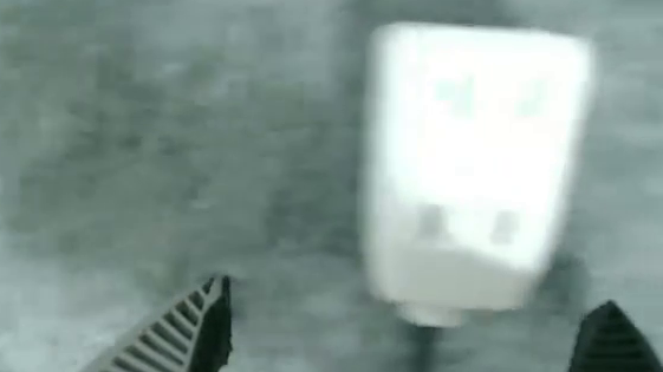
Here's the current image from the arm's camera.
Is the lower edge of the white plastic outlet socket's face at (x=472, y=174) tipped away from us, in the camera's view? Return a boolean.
True
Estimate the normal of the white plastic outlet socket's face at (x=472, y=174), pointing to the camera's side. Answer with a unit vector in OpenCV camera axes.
(-0.01, 0.33, -0.94)
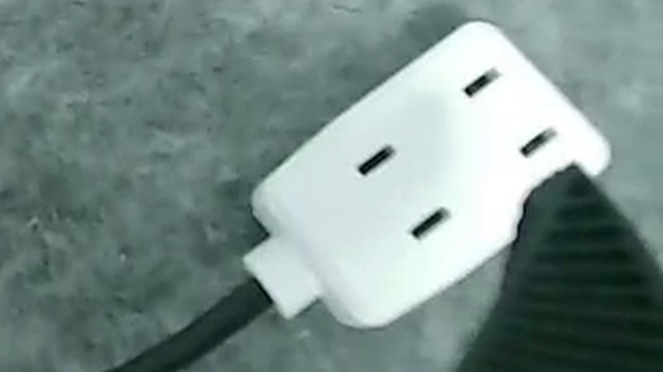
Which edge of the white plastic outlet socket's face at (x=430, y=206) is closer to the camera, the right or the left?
The left edge
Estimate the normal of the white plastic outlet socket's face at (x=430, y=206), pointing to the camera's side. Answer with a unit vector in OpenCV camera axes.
(0.14, -0.14, -0.98)
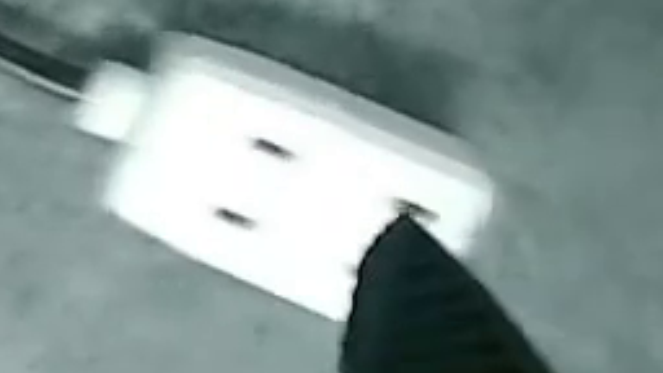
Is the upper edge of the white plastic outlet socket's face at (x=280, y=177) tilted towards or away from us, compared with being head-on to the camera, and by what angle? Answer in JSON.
{"direction": "towards", "degrees": 20}
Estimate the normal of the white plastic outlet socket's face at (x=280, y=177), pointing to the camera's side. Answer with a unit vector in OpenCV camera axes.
(0.17, 0.34, -0.92)
